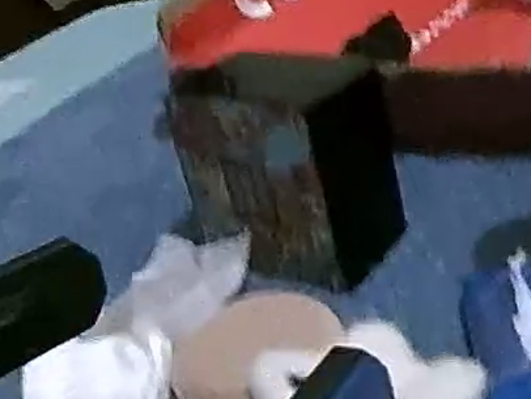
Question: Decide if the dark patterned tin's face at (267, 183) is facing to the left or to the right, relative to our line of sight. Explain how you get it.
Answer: Normal (right, down, forward): x=-0.63, y=0.47, z=-0.62
Result: Left.

